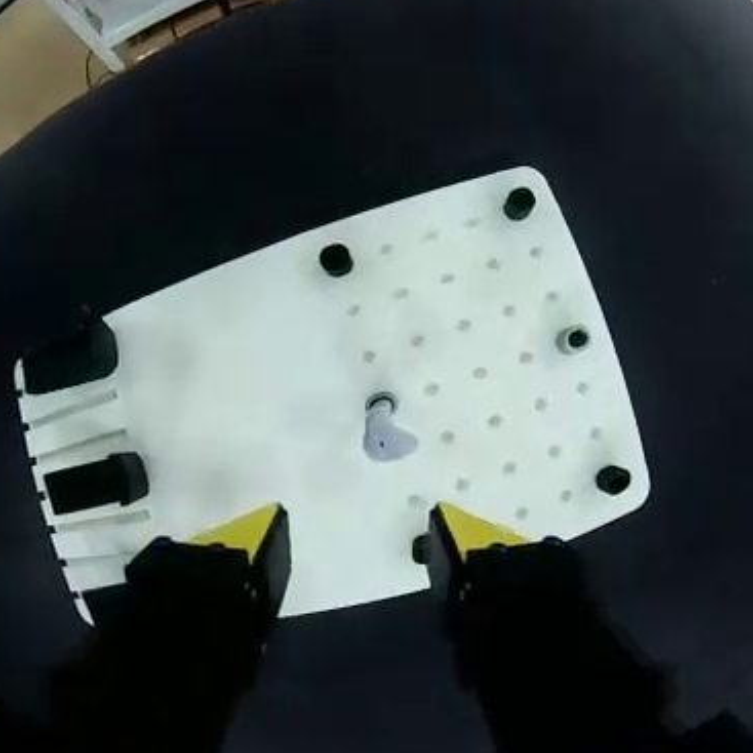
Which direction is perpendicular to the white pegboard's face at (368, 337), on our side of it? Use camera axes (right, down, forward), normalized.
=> [-0.09, -0.05, -1.00]
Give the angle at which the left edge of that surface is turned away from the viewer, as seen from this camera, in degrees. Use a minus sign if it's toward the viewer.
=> 6
